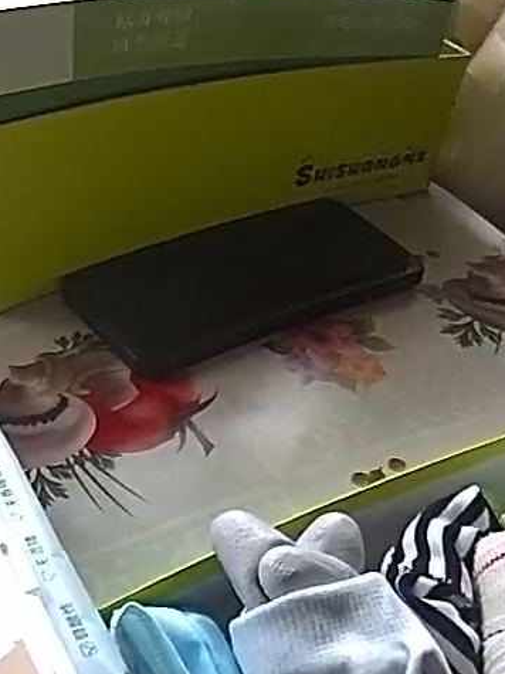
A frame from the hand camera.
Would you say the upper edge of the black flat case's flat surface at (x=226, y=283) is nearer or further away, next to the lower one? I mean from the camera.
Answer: further away
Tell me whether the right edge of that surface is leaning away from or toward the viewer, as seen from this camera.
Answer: away
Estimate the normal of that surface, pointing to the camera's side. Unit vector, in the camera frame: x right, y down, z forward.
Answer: [0.13, -0.75, -0.65]
